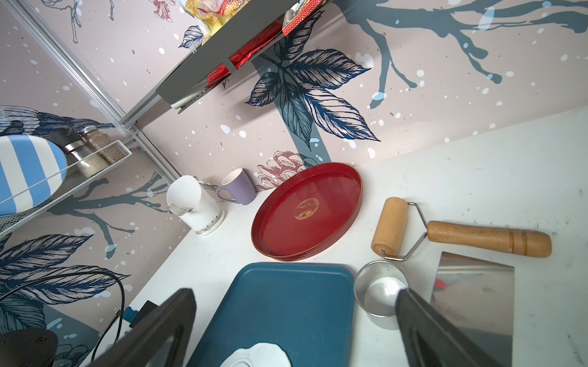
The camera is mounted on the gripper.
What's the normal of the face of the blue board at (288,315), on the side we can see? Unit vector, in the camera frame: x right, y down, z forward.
x=-0.46, y=-0.77, z=-0.44
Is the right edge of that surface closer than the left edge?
yep
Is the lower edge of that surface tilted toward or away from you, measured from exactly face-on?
toward me
